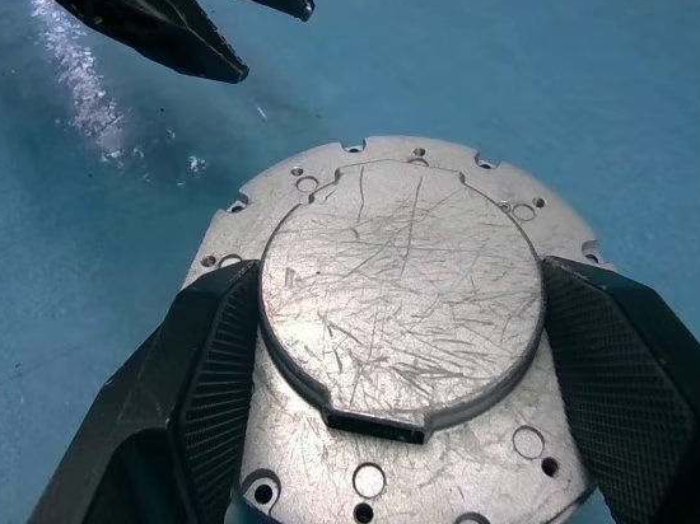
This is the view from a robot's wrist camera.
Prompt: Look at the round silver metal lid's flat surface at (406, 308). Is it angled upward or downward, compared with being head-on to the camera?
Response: Up

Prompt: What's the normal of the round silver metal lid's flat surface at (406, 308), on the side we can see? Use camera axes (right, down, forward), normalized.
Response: x=-0.02, y=-0.59, z=-0.81

